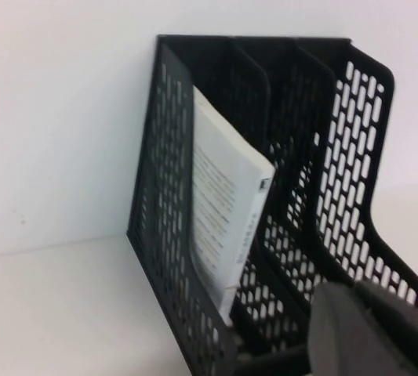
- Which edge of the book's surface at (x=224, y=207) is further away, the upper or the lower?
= The lower edge.
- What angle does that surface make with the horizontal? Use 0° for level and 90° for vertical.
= 90°.
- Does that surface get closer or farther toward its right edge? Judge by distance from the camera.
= Closer.
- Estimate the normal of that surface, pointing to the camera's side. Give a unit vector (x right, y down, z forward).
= x=-0.83, y=0.18, z=-0.53
